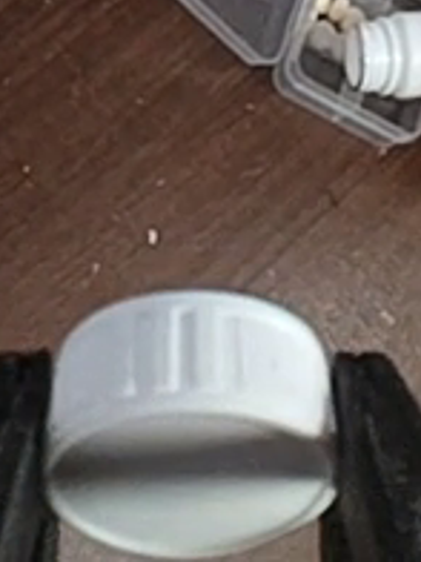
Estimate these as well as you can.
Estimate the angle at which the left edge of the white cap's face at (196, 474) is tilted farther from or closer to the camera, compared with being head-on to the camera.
3° closer to the camera
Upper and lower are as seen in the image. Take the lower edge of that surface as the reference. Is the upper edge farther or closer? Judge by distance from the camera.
closer
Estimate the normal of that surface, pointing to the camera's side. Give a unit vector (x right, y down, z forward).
x=0.04, y=0.71, z=-0.71
